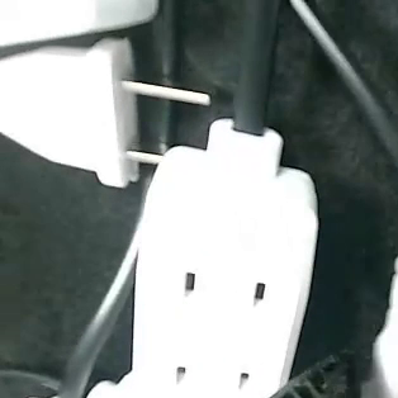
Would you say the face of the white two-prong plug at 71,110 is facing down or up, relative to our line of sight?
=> down
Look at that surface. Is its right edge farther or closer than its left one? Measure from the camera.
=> closer
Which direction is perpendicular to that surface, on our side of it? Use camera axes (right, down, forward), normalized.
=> [-0.32, 0.39, -0.86]
